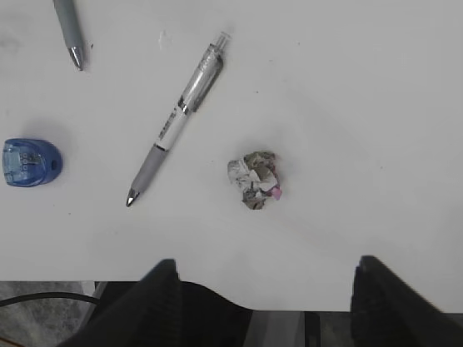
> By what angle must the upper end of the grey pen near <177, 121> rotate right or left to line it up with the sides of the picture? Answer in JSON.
{"turn": "left", "degrees": 31}
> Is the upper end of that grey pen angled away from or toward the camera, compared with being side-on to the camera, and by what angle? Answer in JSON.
{"direction": "toward", "degrees": 10}
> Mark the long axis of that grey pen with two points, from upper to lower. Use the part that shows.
<228, 35> and <126, 205>
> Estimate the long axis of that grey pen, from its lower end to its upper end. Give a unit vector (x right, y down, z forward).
(0.53, -0.82, -0.21)
